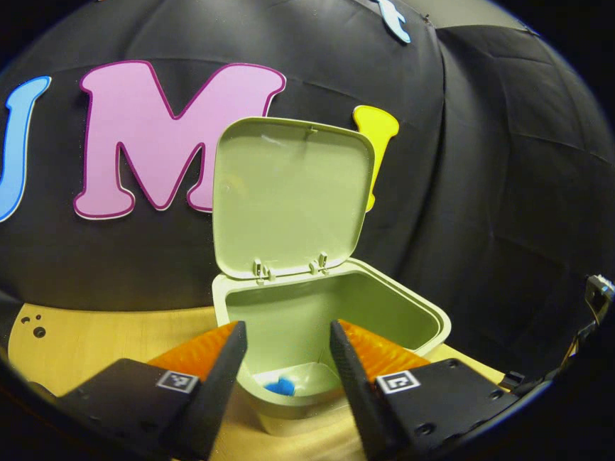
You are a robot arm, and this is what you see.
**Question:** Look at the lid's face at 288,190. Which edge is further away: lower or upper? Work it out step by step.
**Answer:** Normal (right, down, forward): (0.44, 0.37, -0.82)
Result: Lower

